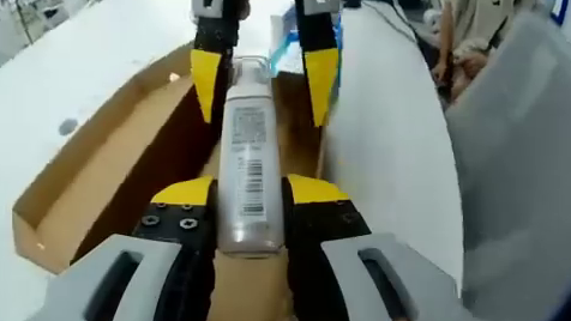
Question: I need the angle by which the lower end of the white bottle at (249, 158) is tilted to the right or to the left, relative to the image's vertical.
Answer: 0 degrees

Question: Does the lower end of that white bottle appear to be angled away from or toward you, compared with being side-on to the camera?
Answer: toward me

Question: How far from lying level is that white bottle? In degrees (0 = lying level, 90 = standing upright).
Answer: 3 degrees

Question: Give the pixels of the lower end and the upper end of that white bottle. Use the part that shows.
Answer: (250, 257) and (249, 58)

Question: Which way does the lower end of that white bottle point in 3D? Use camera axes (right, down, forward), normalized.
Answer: x=0.09, y=0.85, z=-0.51

